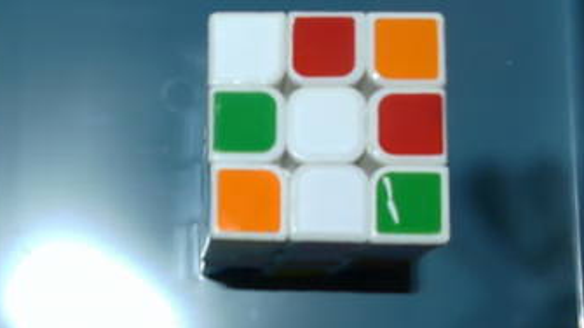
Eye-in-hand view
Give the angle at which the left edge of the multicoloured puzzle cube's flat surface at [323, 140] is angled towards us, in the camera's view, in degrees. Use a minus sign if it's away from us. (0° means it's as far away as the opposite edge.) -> 11
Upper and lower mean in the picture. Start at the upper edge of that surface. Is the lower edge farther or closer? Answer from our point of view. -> Closer
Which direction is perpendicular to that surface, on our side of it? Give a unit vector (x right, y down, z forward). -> x=0.15, y=-0.28, z=-0.95
